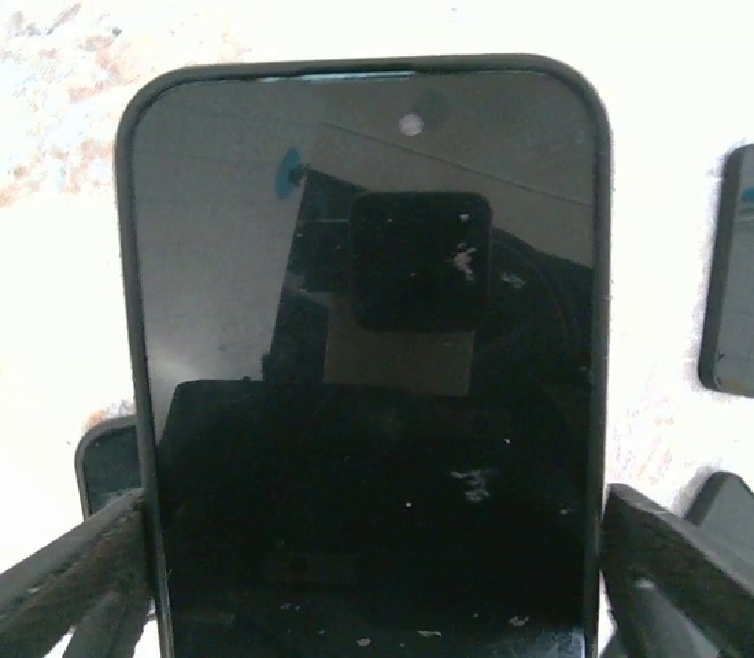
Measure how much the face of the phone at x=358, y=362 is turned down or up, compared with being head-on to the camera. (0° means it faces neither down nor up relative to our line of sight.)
11° down
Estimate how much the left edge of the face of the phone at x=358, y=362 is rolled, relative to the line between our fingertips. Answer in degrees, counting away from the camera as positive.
1
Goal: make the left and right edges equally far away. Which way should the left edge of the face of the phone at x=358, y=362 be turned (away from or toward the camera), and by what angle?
turn it 3° toward the camera
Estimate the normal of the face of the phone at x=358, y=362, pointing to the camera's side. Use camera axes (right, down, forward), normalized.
x=-0.03, y=0.12, z=-0.99
